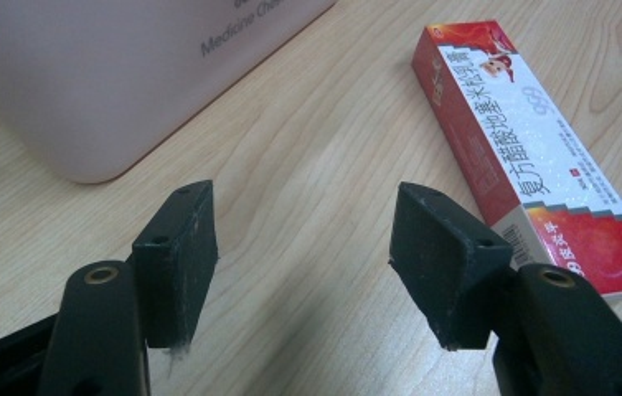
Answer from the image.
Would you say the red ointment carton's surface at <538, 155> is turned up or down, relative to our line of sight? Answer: up
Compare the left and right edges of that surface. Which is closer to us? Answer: the left edge
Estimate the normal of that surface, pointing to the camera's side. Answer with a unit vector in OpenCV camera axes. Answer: [0.09, -0.48, -0.87]
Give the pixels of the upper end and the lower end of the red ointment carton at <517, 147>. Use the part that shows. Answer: <437, 18> and <610, 296>
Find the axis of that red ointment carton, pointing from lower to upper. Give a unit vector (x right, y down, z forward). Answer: [-0.20, -0.86, 0.47]
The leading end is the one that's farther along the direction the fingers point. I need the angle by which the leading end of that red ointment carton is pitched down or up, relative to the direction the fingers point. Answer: up by 43 degrees
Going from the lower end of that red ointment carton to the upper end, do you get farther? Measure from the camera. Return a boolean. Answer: true
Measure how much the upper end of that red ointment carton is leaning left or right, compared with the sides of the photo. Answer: left by 32 degrees
